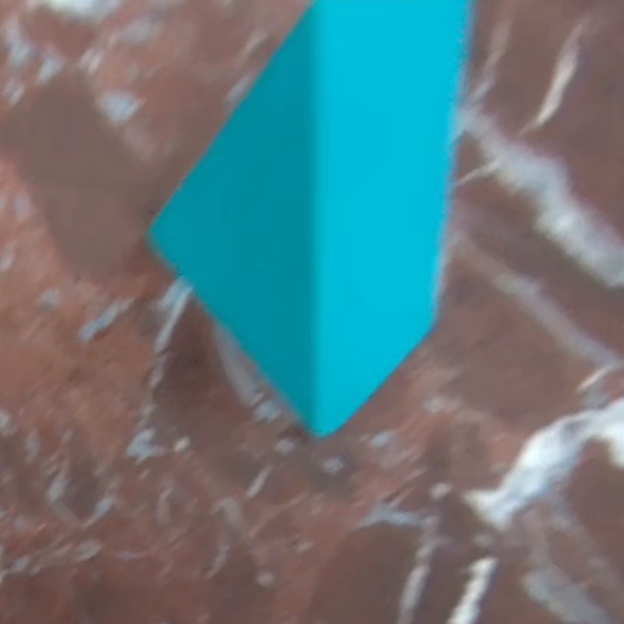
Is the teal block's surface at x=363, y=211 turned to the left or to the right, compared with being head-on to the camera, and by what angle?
62 degrees right
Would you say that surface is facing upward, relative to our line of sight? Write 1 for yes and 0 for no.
0
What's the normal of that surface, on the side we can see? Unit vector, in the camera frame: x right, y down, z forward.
x=0.86, y=0.22, z=-0.47
